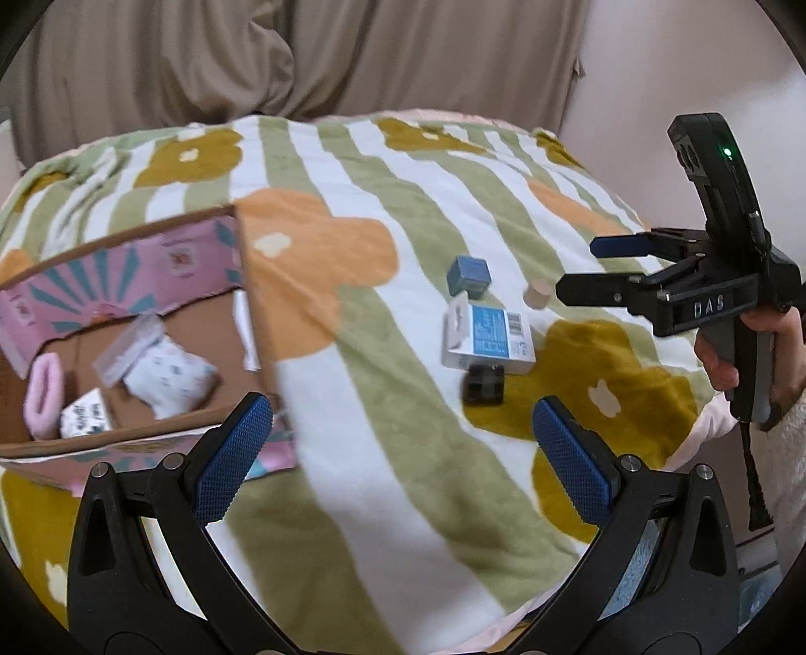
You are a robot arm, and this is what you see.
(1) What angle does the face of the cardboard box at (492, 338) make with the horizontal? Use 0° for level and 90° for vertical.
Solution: 8°
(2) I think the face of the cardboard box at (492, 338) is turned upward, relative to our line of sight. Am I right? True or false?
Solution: true
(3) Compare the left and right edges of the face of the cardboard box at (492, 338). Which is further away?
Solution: the right edge
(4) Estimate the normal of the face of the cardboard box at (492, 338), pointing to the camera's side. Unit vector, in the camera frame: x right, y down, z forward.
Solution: x=0.09, y=-0.66, z=-0.75
